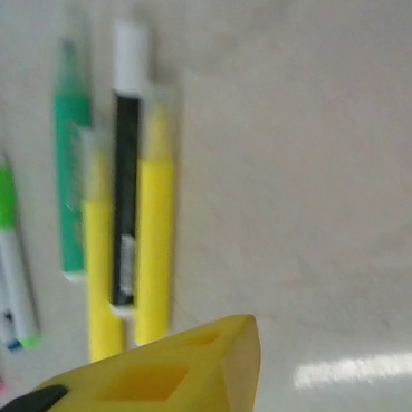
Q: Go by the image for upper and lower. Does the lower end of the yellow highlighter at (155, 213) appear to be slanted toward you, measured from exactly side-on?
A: Nope
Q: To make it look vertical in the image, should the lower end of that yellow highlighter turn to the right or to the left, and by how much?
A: Turn it to the right by 1 degree
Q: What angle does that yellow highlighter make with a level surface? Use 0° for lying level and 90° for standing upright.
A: 0 degrees
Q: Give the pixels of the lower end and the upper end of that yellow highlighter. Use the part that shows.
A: (153, 342) and (157, 91)
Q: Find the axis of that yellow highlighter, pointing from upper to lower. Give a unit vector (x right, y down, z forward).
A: x=-0.03, y=0.96, z=0.29
